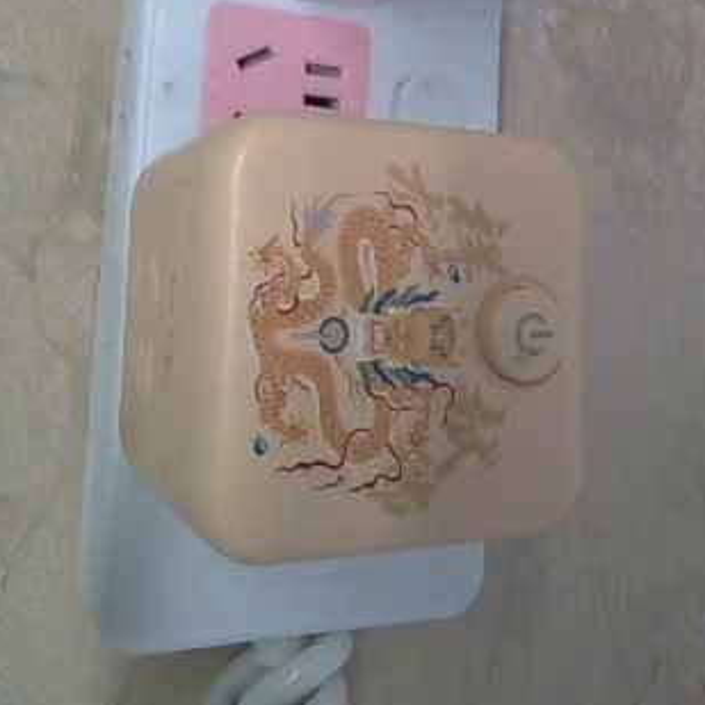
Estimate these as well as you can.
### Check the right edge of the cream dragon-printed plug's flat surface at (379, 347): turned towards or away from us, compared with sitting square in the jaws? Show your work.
Normal (right, down, forward): [0.39, 0.12, -0.92]
Line between the fingertips: [1.00, 0.01, -0.02]
Result: away

